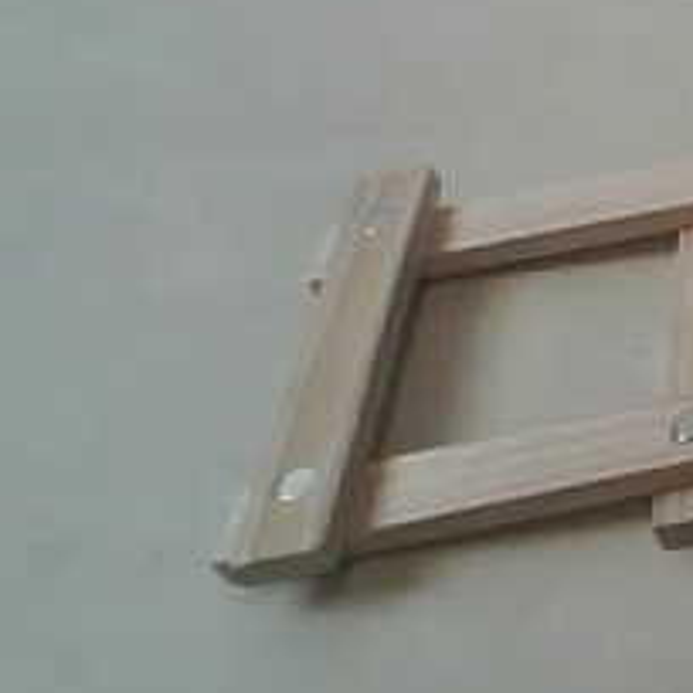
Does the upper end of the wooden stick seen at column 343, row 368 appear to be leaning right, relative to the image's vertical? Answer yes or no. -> Yes.
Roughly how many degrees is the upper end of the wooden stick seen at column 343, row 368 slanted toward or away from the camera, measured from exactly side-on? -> 44 degrees away.
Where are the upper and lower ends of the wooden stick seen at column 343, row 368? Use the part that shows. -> column 403, row 162 and column 278, row 589
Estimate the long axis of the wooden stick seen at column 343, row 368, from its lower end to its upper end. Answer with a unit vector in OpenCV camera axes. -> (0.17, -0.70, 0.69)
